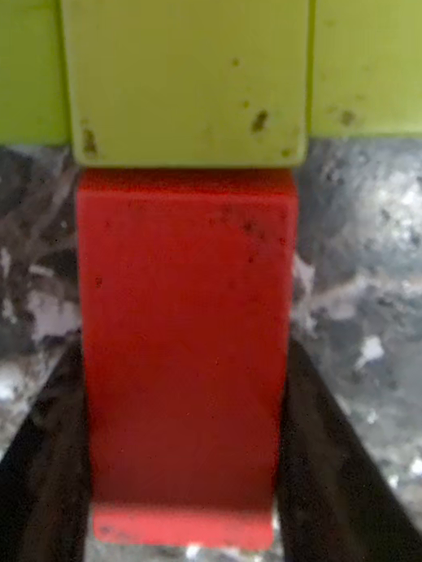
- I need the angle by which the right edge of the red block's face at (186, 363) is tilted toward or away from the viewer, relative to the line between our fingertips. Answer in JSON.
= {"direction": "toward", "degrees": 3}
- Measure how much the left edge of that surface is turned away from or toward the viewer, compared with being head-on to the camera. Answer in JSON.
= {"direction": "away", "degrees": 3}
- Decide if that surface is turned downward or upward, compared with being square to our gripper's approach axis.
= Up.
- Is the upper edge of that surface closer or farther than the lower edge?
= Closer.
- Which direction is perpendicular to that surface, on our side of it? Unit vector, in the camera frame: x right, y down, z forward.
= (0.00, 0.60, -0.80)
